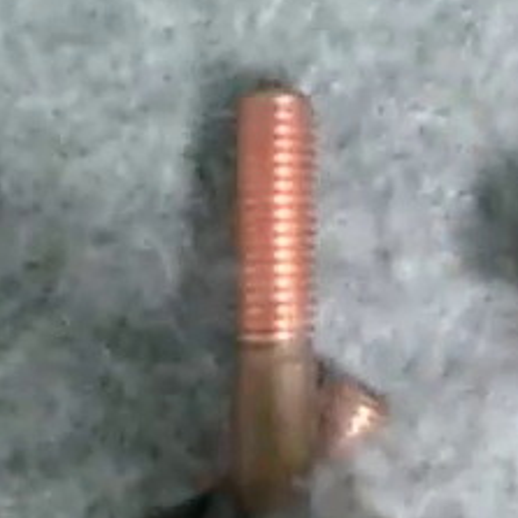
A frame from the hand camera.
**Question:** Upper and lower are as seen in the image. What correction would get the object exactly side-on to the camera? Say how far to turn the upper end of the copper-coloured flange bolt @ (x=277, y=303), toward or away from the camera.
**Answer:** Turn it 2 degrees toward the camera.

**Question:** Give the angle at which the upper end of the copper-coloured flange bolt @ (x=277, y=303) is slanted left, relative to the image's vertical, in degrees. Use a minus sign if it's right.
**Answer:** 1

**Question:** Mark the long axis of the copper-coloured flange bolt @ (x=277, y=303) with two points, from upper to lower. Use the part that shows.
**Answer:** (x=273, y=89) and (x=280, y=511)

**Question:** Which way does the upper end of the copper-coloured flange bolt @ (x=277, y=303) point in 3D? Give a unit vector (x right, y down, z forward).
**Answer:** [-0.02, -1.00, 0.07]

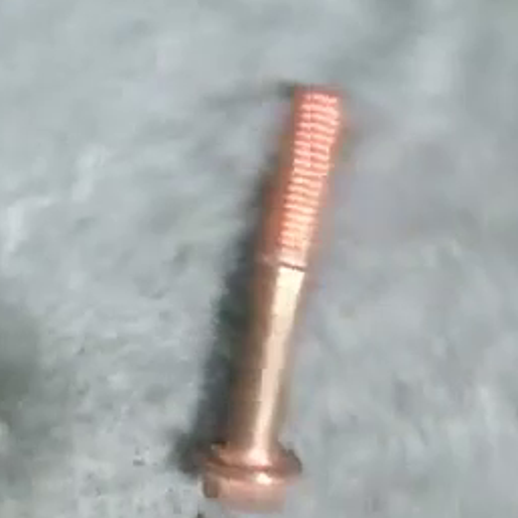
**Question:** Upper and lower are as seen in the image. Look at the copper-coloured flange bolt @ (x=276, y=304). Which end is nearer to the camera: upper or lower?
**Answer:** Upper.

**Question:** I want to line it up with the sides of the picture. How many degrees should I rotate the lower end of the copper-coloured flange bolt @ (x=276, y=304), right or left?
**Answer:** Turn it 10 degrees right.

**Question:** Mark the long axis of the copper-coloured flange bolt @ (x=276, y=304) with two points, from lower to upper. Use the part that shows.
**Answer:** (x=240, y=509) and (x=315, y=87)

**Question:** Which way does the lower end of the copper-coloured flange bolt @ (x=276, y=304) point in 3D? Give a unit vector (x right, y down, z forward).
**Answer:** [-0.17, 0.98, 0.12]

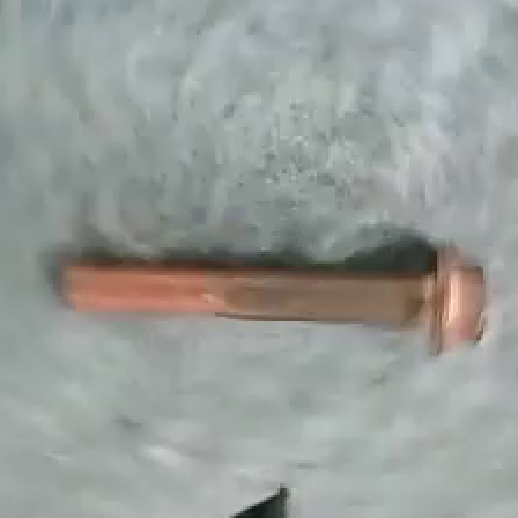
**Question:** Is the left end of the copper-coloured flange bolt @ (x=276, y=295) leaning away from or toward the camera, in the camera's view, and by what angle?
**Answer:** 0 degrees.

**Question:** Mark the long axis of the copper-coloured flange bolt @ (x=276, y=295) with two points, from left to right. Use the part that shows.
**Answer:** (x=61, y=284) and (x=485, y=306)

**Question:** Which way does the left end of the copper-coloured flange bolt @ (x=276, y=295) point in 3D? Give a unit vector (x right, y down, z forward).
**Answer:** [-1.00, -0.05, 0.02]

